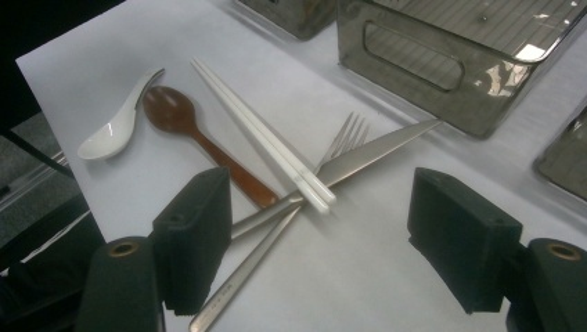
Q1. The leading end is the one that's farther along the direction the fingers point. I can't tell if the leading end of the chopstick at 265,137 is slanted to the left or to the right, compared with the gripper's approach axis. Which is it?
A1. Left.

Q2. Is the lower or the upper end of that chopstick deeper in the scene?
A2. Upper.

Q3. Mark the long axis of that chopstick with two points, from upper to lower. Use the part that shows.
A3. 193,59 and 331,208

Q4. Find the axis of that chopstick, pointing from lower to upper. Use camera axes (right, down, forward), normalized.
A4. x=-0.54, y=-0.58, z=0.61

